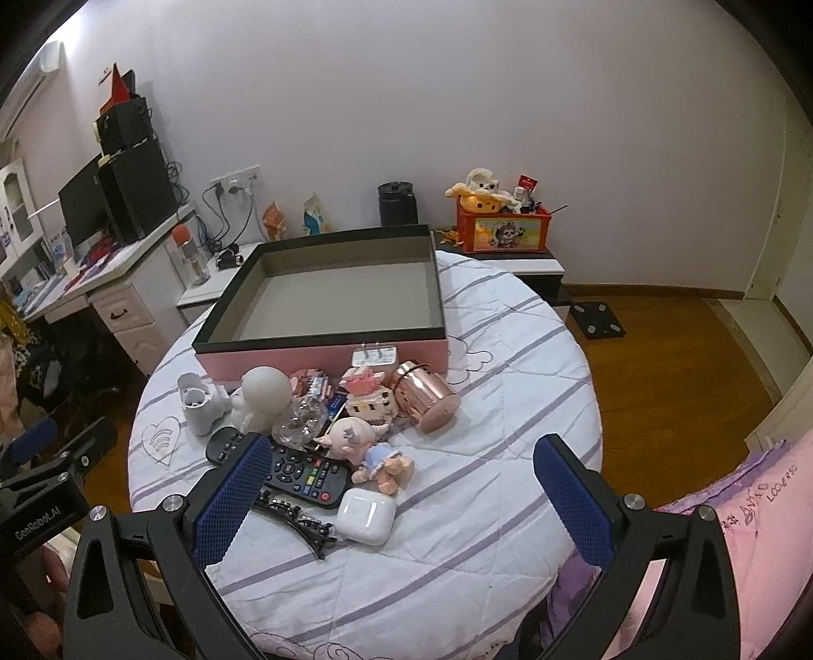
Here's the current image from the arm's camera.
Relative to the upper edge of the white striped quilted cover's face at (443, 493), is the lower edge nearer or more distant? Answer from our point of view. Nearer
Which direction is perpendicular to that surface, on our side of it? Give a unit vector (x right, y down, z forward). (-0.07, -0.74, -0.67)
